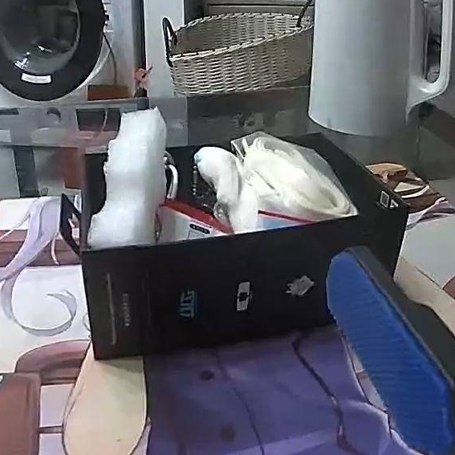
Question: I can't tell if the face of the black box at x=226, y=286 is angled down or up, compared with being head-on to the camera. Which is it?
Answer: Down

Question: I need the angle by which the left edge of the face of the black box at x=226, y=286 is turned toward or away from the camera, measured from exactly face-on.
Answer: Toward the camera by 19 degrees

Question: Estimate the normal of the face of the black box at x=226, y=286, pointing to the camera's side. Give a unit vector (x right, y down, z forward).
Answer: [0.27, 0.51, -0.82]

